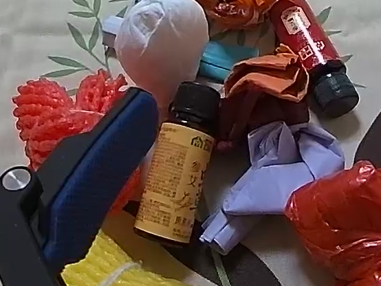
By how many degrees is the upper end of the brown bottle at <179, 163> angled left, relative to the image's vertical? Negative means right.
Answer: -15
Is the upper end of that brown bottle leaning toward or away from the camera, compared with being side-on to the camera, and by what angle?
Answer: away from the camera by 9°
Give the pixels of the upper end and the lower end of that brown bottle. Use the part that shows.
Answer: <202, 84> and <159, 242>
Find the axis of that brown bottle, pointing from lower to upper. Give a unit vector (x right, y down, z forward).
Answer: (0.28, -0.94, 0.21)
